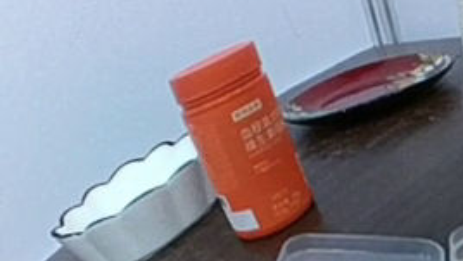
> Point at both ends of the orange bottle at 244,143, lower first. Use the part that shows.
280,229 and 211,56
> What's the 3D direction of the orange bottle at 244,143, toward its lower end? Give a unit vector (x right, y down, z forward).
(0.40, 0.90, 0.19)
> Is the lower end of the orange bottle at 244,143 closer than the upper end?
no
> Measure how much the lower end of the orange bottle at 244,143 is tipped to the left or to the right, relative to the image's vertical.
right by 22°
